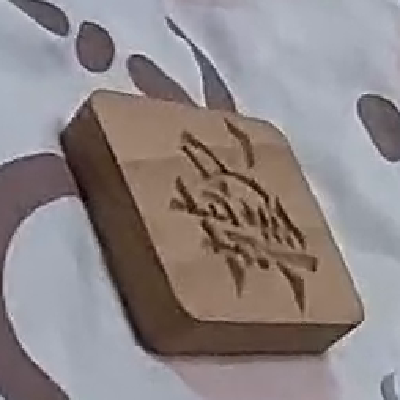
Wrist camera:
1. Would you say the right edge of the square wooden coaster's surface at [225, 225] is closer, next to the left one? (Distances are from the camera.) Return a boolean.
false
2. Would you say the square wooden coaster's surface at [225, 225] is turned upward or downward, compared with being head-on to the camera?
up
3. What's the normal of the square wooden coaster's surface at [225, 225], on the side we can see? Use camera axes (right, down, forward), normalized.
x=0.61, y=-0.58, z=-0.54
